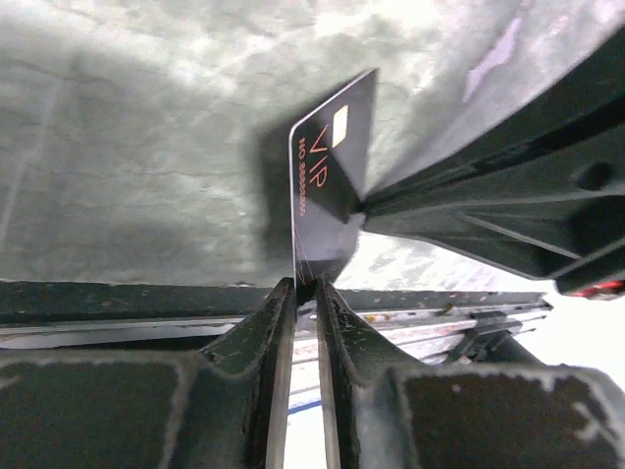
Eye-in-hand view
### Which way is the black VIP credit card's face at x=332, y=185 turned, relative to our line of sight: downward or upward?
Downward

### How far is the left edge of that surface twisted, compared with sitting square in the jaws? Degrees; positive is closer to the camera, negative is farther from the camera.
55

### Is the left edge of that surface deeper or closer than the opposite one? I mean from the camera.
Closer

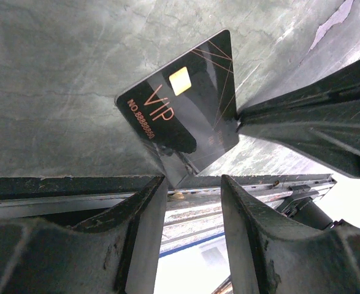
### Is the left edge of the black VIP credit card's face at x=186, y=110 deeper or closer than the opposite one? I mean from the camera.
Closer

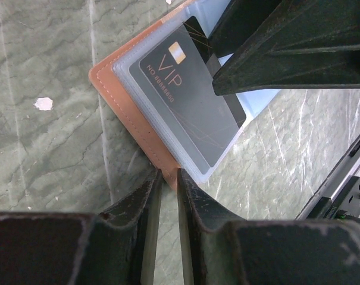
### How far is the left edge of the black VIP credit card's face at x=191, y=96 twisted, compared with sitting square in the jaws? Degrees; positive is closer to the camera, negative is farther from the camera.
36

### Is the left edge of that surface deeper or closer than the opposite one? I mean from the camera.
Closer

